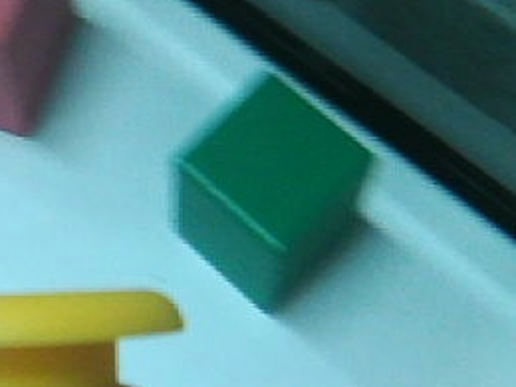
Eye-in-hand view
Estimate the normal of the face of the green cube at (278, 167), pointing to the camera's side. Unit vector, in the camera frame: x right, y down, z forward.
[0.07, -0.46, -0.88]
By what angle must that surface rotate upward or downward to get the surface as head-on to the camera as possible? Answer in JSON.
{"turn": "down", "degrees": 29}
